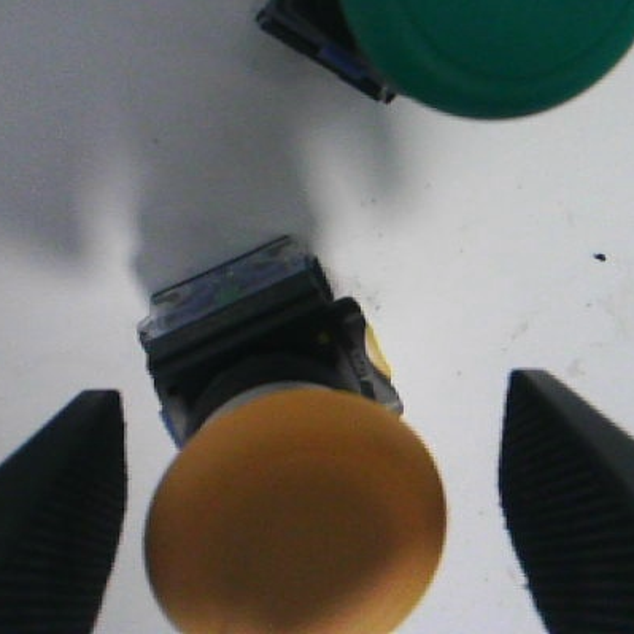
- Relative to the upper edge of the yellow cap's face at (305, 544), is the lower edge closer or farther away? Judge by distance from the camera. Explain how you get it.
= Normal (right, down, forward): x=0.14, y=0.23, z=-0.96
Result: Farther away.
